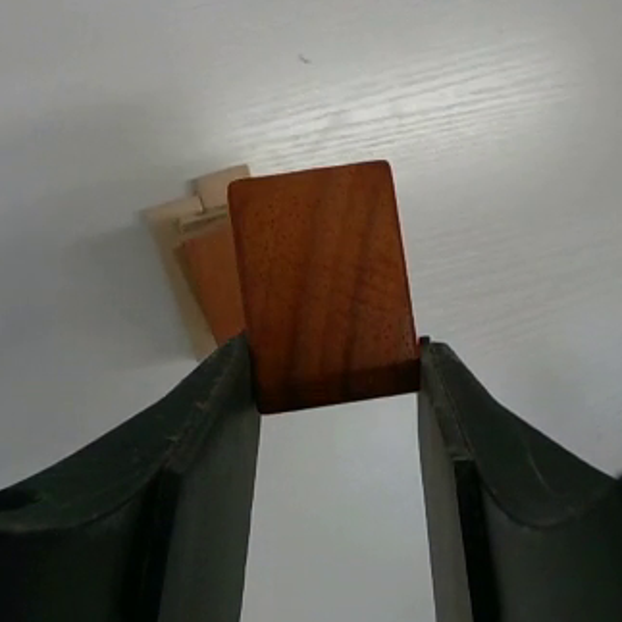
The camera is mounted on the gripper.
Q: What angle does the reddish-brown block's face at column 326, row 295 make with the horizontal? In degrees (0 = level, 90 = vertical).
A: 13 deg
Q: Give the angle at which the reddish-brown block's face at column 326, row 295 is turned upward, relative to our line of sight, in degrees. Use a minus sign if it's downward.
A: 2
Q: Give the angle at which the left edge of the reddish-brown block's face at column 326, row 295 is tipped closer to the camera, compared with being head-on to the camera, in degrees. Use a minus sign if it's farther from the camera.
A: 4
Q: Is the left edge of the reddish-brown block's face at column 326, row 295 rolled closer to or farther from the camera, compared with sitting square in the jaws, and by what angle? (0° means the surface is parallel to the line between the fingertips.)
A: closer to the camera by 8 deg
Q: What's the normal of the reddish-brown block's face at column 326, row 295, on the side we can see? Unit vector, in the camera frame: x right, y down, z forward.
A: (0.05, -0.01, -1.00)
